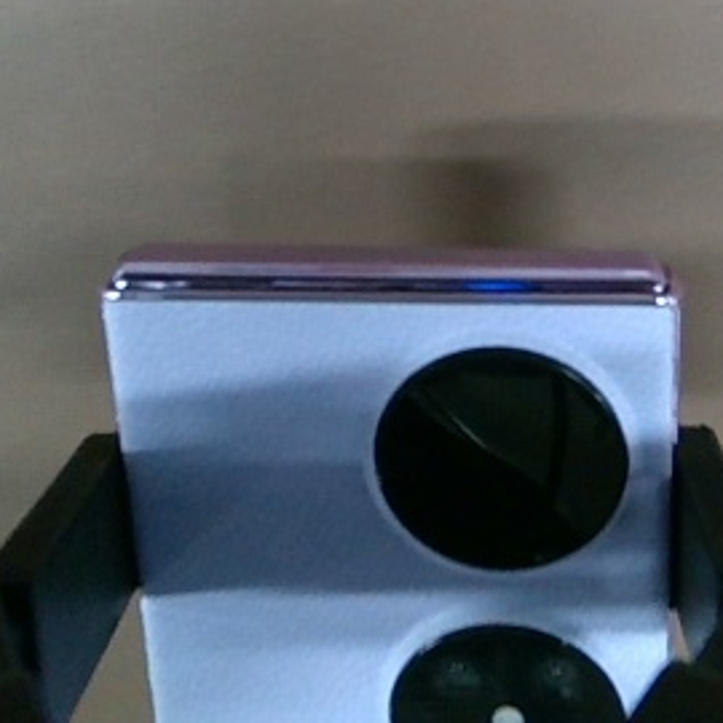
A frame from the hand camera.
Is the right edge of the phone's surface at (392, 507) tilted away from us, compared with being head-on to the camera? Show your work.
Normal (right, down, forward): (-0.20, 0.44, -0.87)
Result: no

